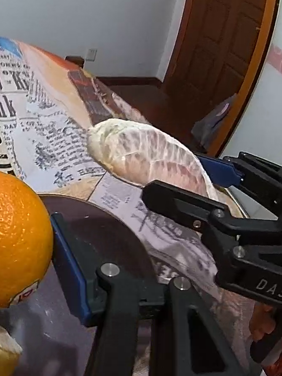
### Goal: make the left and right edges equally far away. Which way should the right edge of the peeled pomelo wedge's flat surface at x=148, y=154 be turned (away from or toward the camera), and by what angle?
turn it toward the camera by 36 deg

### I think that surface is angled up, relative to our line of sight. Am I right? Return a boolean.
true

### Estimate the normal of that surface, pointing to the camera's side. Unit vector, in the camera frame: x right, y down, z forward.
(0.53, -0.27, -0.81)

